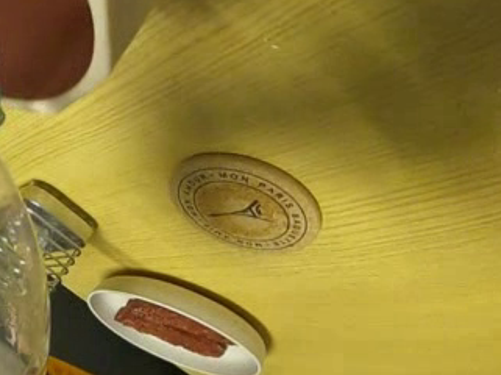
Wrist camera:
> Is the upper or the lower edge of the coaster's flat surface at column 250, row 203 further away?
lower
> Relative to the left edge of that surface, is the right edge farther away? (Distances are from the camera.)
no
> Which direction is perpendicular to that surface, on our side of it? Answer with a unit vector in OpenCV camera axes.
(-0.29, 0.74, -0.61)
